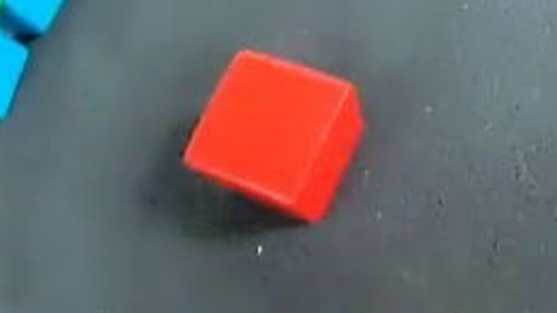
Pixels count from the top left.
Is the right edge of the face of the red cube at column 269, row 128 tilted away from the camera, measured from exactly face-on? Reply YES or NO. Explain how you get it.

Normal (right, down, forward): x=-0.27, y=-0.27, z=-0.92
Result: NO

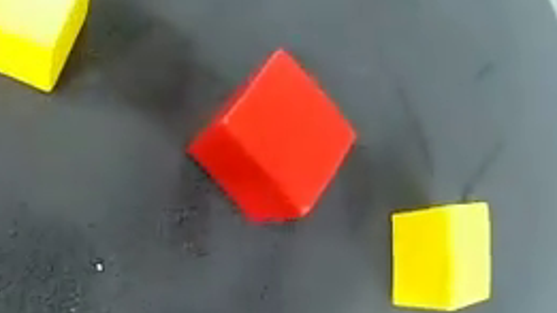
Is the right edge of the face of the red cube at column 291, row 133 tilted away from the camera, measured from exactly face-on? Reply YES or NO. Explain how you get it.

Normal (right, down, forward): x=0.47, y=-0.20, z=-0.86
Result: YES

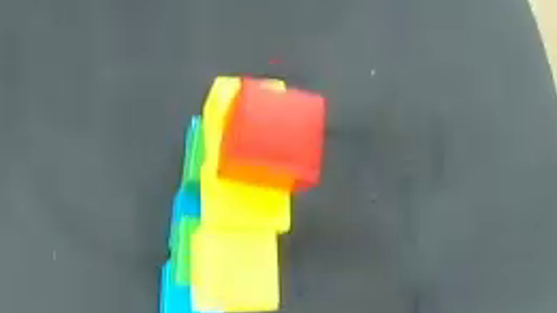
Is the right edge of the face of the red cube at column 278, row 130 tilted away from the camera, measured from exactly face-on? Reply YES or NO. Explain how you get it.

Normal (right, down, forward): x=0.28, y=-0.28, z=-0.92
Result: YES

